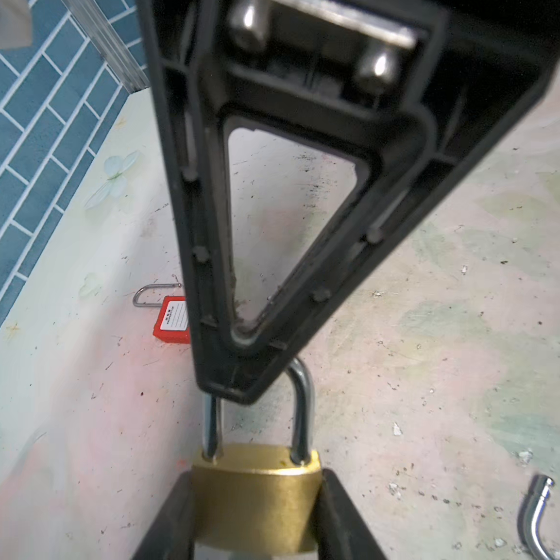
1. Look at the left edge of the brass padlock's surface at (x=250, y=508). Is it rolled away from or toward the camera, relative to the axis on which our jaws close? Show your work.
Normal (right, down, forward): [-0.05, 0.06, -1.00]
Line between the fingertips: [1.00, 0.00, 0.09]
Result: Away from the camera.
